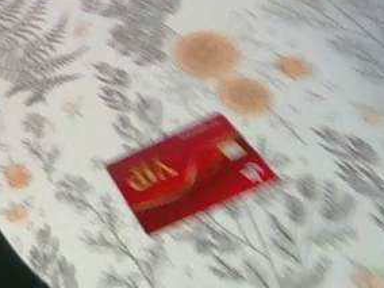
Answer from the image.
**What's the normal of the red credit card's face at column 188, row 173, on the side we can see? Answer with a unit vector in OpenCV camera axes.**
(-0.05, -0.48, -0.88)

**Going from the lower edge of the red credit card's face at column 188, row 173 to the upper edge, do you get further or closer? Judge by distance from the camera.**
Further

